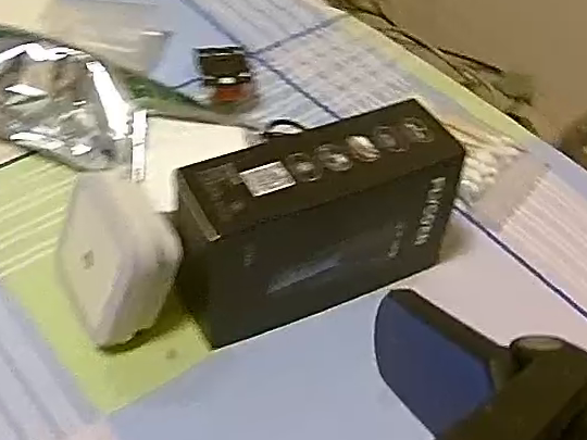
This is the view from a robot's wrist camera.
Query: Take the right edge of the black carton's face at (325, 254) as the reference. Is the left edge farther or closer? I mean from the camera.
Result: closer
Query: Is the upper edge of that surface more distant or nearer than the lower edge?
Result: nearer
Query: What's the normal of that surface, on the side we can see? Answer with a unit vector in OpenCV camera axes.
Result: x=0.47, y=0.65, z=-0.60
